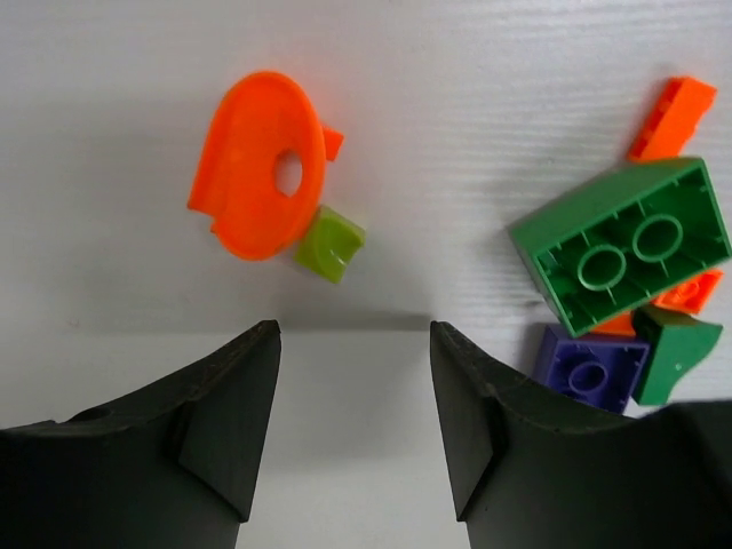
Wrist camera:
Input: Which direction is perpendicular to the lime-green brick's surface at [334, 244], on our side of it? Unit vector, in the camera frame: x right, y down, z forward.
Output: x=0.42, y=0.34, z=-0.84
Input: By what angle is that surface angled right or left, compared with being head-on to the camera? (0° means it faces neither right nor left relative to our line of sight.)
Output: 22 deg right
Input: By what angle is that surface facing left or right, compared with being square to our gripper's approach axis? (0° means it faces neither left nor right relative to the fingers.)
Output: 28 deg right
